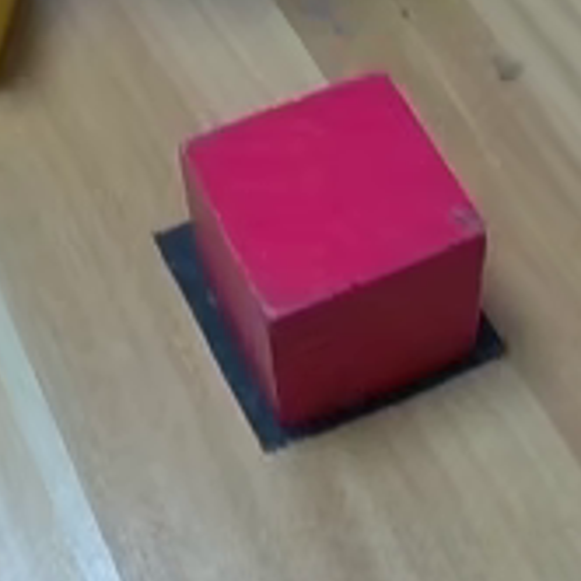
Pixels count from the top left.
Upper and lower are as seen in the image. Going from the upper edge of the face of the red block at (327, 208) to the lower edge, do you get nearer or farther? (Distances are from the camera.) Nearer
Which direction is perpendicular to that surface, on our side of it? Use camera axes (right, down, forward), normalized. (-0.05, -0.53, -0.85)
